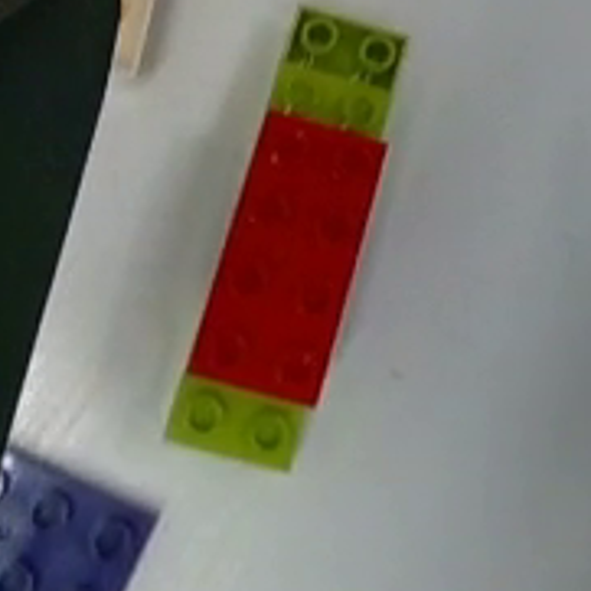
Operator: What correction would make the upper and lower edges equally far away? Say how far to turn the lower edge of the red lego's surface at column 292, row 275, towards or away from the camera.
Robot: turn it away from the camera by 2°
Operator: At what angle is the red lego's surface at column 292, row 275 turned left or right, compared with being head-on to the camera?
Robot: right by 3°
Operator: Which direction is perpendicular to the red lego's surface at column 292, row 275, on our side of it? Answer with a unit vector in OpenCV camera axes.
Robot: (0.06, -0.02, -1.00)
